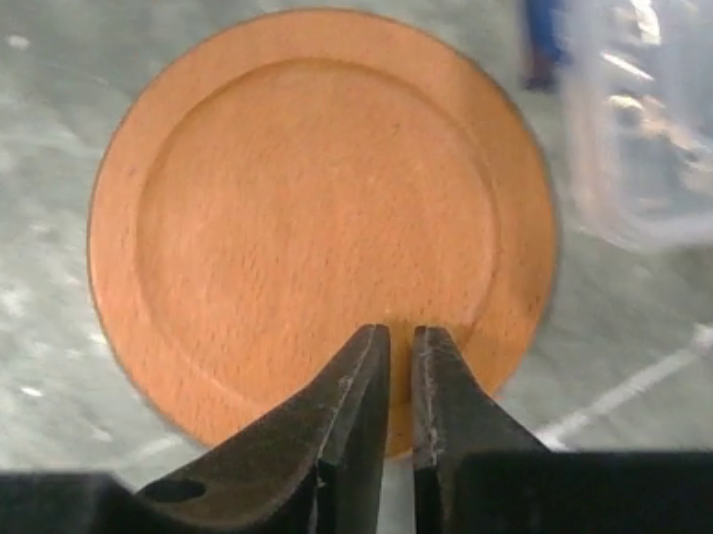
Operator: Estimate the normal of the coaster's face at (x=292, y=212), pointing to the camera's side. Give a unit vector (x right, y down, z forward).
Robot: (-0.01, 0.04, -1.00)
